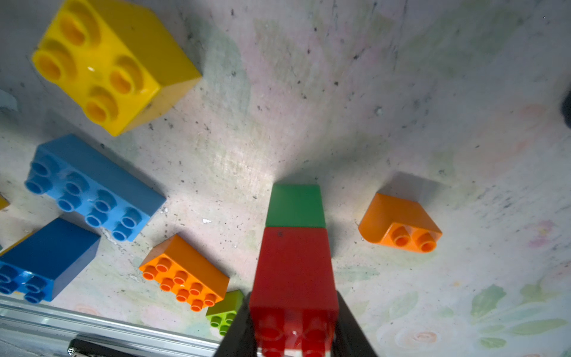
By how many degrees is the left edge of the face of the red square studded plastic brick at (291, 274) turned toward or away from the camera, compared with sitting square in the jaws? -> 3° away
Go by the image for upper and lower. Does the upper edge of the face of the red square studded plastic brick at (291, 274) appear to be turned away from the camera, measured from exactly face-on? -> yes
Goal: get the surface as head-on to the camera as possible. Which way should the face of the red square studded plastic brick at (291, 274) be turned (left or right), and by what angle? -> turn it 2° right
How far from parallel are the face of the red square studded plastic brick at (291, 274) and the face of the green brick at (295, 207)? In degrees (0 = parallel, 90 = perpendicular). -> 2°
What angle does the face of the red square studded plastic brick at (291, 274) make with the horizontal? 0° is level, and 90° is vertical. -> 90°
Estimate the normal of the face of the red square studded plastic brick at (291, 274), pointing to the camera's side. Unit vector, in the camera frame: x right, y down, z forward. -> (-0.05, -0.87, -0.49)
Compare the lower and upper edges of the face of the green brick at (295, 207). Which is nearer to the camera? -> lower
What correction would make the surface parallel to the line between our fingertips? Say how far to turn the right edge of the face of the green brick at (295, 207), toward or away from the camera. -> turn it 1° away from the camera
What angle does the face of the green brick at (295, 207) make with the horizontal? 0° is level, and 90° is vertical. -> 89°
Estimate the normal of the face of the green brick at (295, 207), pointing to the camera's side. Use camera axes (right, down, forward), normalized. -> (-0.02, -0.86, -0.51)
